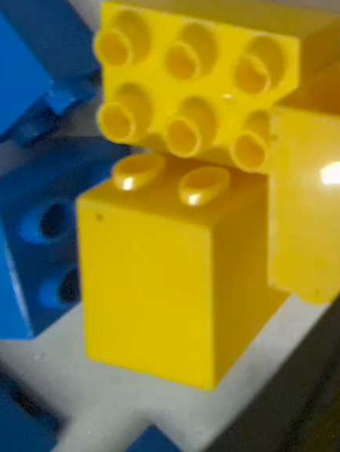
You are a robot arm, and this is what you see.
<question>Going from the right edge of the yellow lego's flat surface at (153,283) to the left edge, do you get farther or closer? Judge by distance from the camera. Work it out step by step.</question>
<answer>Normal (right, down, forward): (-0.63, 0.48, -0.61)
Result: Farther</answer>
